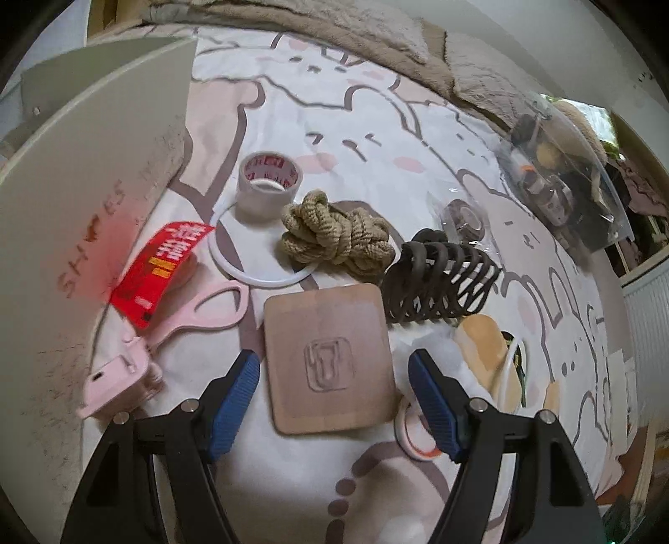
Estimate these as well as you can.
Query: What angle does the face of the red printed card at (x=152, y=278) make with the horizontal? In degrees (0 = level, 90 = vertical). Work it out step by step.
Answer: Normal (right, down, forward): [-0.19, -0.57, -0.80]
Up: [0.33, -0.45, -0.83]
Result: 31°
